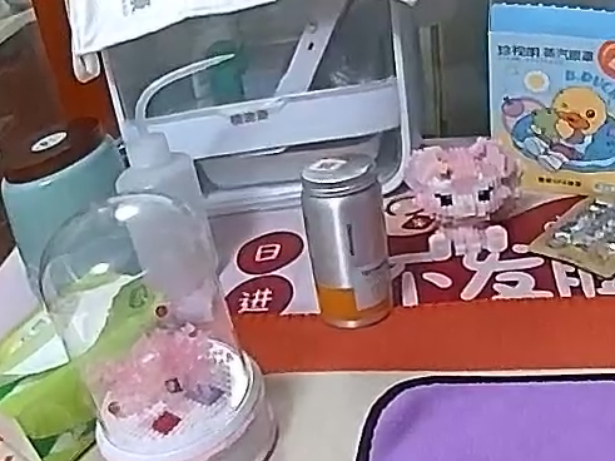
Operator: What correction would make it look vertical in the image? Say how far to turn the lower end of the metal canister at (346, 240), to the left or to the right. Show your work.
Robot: Ends: lower (359, 326); upper (334, 155)
Result: turn it to the left by 9°
